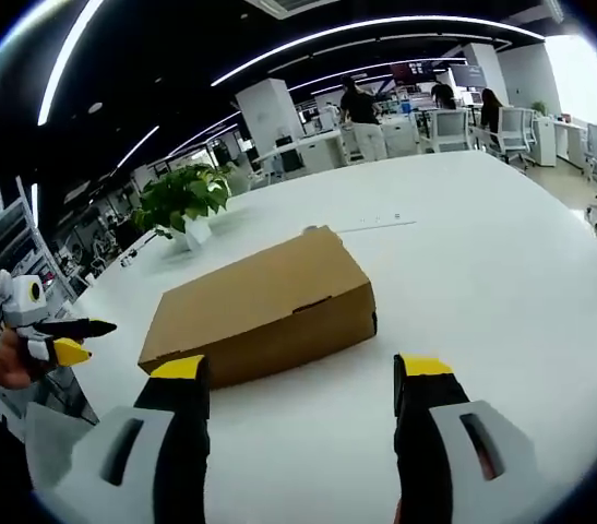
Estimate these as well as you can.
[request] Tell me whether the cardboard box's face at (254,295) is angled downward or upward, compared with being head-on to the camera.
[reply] Upward.
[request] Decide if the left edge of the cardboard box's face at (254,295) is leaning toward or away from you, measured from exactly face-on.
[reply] Away from me.
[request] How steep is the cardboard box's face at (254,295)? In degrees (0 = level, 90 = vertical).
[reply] 0 degrees.
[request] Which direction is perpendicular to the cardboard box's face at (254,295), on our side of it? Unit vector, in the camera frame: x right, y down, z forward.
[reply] [-0.33, -0.78, -0.53]
